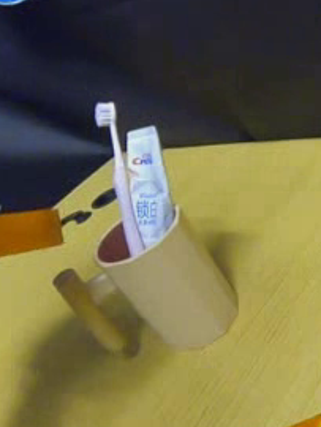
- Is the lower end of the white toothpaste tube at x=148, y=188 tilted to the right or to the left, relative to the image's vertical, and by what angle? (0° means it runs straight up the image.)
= 7 deg right
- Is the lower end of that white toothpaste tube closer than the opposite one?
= yes
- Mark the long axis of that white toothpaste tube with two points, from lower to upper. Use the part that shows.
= x=157, y=248 and x=142, y=128
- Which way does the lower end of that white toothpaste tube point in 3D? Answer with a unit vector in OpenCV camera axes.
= x=0.14, y=0.96, z=-0.24
